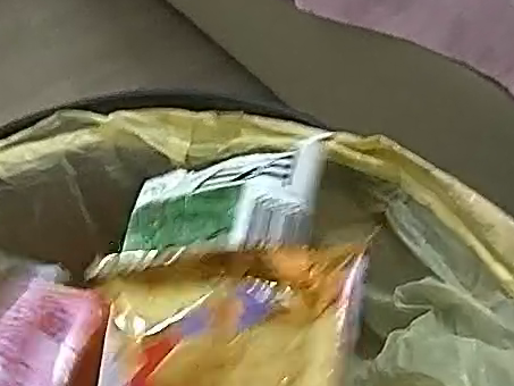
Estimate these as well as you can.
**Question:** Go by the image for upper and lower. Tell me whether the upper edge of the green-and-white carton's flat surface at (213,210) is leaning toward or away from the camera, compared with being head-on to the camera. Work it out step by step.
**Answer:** Normal (right, down, forward): [-0.40, -0.60, -0.69]
Result: Away.

